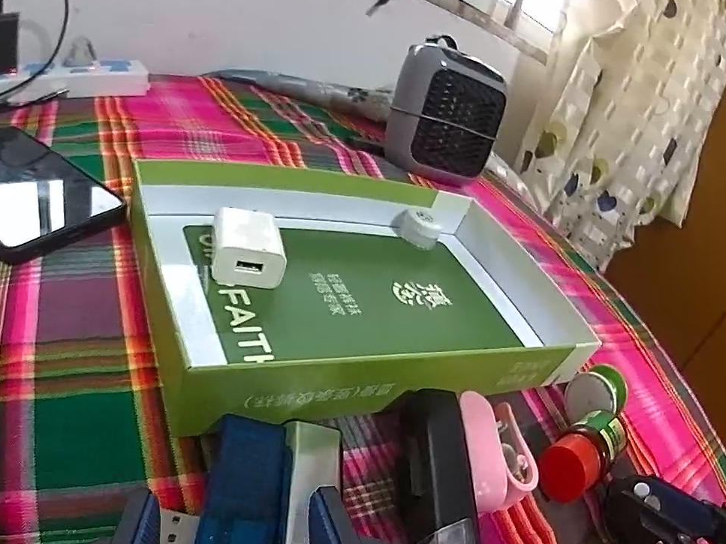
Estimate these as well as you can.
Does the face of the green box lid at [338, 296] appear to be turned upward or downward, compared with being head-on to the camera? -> up
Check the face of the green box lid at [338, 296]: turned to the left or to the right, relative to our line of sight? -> right
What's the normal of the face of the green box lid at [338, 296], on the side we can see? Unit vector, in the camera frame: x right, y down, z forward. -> [0.37, -0.77, -0.51]
